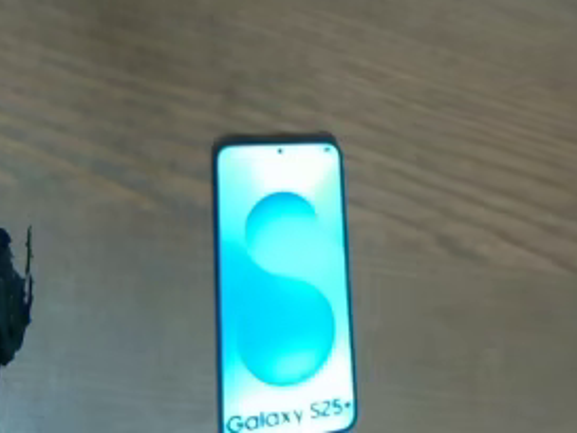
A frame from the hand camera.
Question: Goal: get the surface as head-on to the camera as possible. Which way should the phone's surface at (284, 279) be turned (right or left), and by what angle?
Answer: turn it left by 15 degrees

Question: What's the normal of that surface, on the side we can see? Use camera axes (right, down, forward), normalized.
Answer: (0.27, -0.01, -0.96)

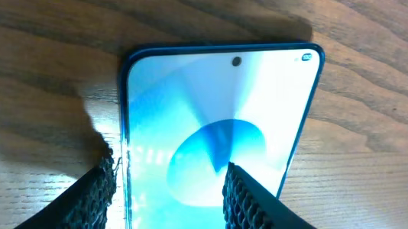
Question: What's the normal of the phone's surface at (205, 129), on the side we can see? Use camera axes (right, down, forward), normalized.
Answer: (0.37, 0.50, -0.78)

